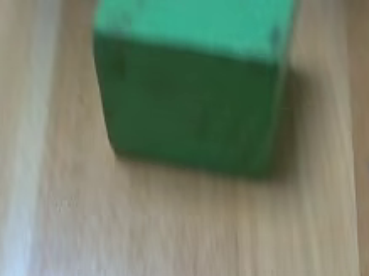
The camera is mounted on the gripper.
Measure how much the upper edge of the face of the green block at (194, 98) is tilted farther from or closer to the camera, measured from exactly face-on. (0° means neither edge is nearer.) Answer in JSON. {"direction": "closer", "degrees": 44}
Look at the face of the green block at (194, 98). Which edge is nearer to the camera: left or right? right
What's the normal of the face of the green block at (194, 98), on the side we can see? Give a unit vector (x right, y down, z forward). (-0.15, 0.73, -0.67)
